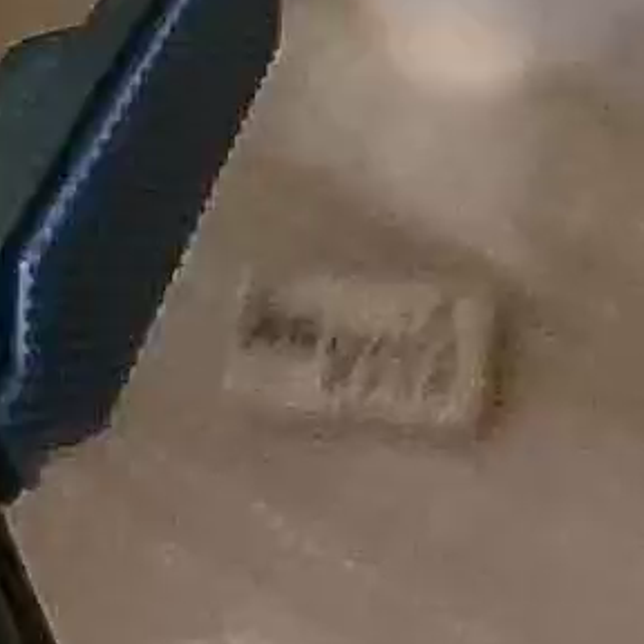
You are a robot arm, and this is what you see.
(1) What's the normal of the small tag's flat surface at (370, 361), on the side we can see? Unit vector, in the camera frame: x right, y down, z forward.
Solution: (-0.20, -0.31, -0.93)
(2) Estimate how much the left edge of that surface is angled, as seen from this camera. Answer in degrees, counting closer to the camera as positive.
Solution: -10
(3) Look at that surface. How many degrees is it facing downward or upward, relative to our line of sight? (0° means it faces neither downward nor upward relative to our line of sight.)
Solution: Up by 17 degrees.
